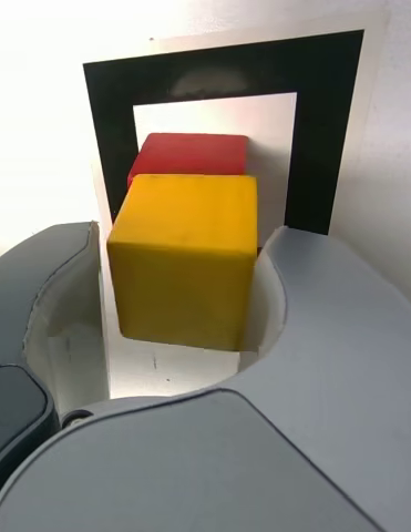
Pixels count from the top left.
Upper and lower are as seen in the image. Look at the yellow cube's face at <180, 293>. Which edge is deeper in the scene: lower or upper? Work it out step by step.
Normal (right, down, forward): (-0.14, 0.52, -0.84)
Result: Lower
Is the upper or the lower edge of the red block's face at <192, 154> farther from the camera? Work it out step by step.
Normal (right, down, forward): (0.07, -0.80, -0.59)
Result: Upper
